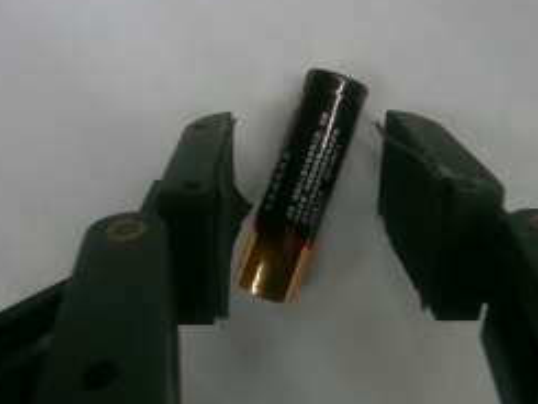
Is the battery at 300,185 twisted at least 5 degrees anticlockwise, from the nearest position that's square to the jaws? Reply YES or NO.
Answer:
NO
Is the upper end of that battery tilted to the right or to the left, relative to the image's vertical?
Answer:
to the right
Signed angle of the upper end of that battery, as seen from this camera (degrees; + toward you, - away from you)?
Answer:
5
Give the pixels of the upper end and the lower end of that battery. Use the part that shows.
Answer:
338,74 and 262,298
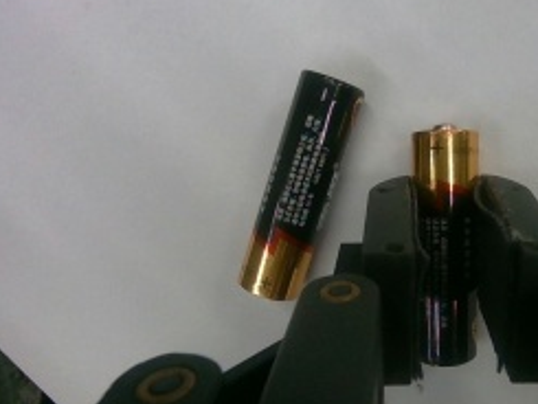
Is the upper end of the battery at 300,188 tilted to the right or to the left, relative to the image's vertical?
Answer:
to the right
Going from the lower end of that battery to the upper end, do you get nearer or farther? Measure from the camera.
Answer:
nearer
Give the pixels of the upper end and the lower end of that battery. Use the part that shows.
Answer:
332,78 and 268,298
